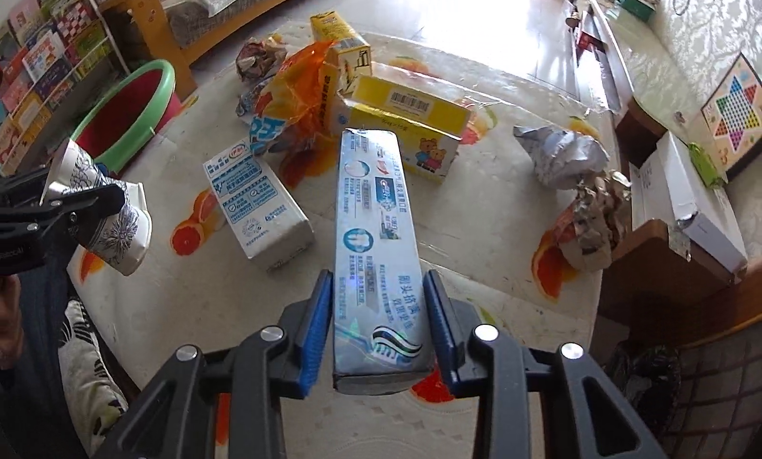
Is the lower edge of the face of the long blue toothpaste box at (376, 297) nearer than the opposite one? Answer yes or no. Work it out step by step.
Normal (right, down, forward): (0.13, -0.62, -0.78)
Result: Yes.
